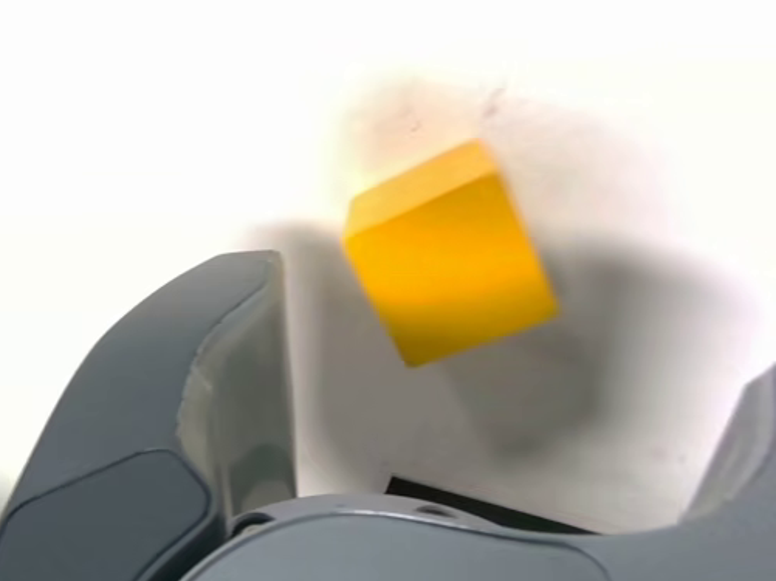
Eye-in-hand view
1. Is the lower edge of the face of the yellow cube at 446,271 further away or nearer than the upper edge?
Further away.
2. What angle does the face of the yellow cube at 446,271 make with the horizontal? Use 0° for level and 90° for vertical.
1°.
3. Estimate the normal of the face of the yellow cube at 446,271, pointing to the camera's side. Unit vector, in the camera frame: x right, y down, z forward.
x=-0.01, y=0.39, z=-0.92
